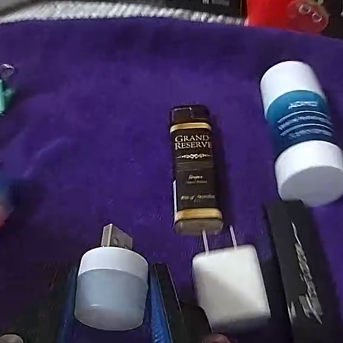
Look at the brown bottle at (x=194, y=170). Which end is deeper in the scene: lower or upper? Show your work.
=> Ends: upper (x=187, y=104); lower (x=199, y=236)
Axis, lower to upper (right, down, forward): [-0.03, -0.80, 0.59]
Result: the upper end
